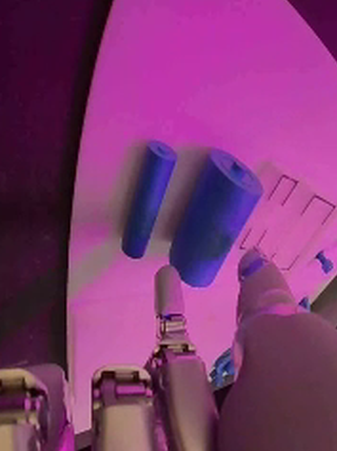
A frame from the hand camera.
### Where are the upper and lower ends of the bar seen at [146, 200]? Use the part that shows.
[165, 144] and [129, 256]

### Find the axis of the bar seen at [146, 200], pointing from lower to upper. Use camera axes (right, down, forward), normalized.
[0.36, -0.77, -0.53]

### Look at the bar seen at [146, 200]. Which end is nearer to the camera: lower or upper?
The upper end

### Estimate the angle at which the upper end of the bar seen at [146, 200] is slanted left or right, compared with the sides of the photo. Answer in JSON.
{"direction": "right", "degrees": 17}

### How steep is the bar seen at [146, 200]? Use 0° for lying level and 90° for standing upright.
1°

